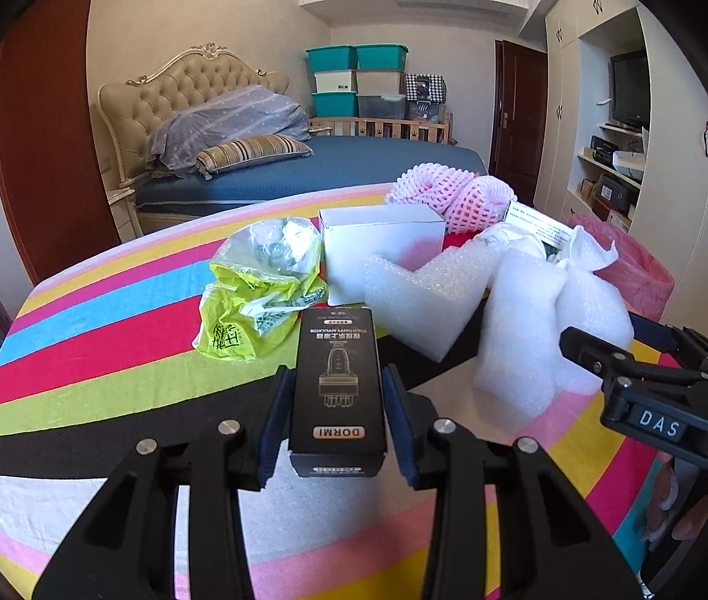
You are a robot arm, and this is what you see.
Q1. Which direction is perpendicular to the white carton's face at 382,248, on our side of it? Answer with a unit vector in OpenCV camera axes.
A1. [0.22, 0.54, -0.82]

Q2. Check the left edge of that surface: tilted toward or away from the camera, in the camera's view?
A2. toward

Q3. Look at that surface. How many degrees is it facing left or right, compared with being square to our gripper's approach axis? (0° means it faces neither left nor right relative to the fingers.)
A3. right by 10°

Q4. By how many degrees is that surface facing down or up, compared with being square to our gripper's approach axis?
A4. down by 18°

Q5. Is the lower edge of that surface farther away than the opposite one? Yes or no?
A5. yes

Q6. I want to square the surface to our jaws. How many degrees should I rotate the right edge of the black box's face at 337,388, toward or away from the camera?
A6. turn it away from the camera by 2°

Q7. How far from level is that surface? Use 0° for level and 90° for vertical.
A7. 4°

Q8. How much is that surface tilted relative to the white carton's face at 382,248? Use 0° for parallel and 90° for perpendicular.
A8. 87°

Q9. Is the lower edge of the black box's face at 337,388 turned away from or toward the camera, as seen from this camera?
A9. toward

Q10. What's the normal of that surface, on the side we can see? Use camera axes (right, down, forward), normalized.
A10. [0.02, -0.81, -0.59]

